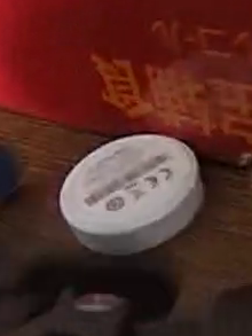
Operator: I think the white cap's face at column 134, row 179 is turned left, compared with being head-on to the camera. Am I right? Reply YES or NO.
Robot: YES
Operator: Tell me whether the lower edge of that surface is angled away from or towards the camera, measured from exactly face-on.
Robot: towards
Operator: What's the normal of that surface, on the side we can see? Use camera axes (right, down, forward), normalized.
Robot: [-0.31, -0.74, -0.60]
